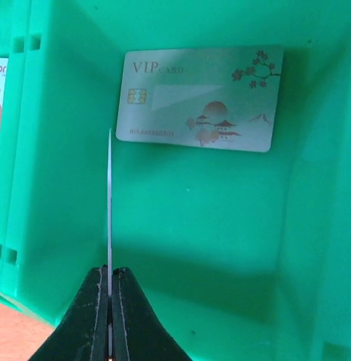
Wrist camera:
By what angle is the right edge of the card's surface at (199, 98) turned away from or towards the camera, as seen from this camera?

Towards the camera by 7°.

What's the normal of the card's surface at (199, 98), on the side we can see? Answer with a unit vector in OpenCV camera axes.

x=-0.19, y=0.03, z=-0.98

